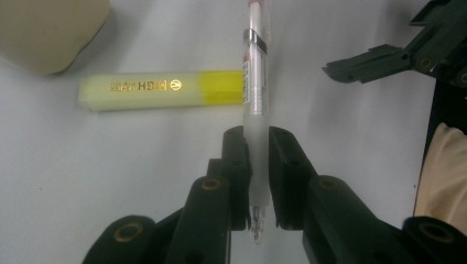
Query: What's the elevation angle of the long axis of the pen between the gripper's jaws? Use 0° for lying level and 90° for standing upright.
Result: 14 degrees.
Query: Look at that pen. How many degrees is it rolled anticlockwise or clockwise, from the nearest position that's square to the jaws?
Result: 2 degrees anticlockwise.
